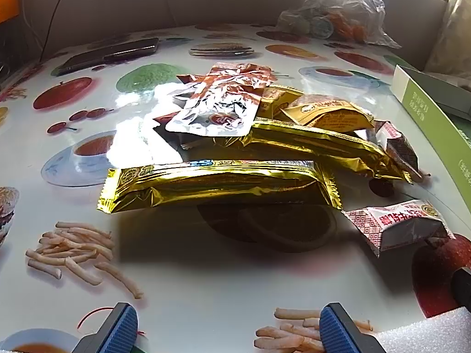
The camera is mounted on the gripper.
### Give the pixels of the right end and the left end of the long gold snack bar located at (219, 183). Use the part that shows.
(341, 182) and (97, 190)

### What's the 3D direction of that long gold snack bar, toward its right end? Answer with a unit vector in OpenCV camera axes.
x=1.00, y=-0.02, z=0.08

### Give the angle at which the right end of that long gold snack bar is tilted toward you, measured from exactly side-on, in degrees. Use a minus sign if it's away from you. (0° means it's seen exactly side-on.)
-1

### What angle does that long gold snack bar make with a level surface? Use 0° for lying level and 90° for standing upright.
1°.

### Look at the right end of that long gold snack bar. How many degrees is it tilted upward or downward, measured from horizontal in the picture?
Upward by 2°.

